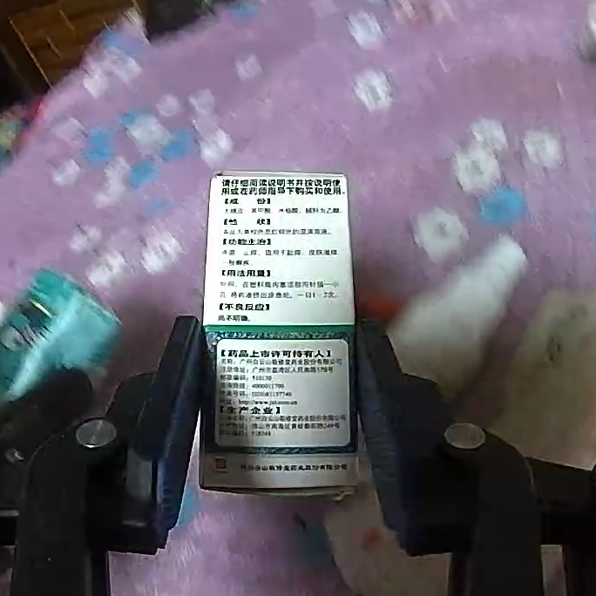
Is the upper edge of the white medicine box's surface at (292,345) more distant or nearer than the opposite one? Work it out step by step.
Normal (right, down, forward): (0.02, -0.23, -0.97)
Result: more distant

